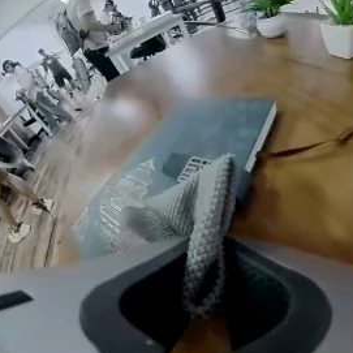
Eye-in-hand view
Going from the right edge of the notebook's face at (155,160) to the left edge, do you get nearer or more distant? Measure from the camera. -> more distant
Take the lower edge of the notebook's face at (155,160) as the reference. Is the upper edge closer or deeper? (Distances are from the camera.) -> deeper
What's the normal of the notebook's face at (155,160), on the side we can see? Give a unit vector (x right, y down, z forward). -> (-0.47, -0.57, -0.67)
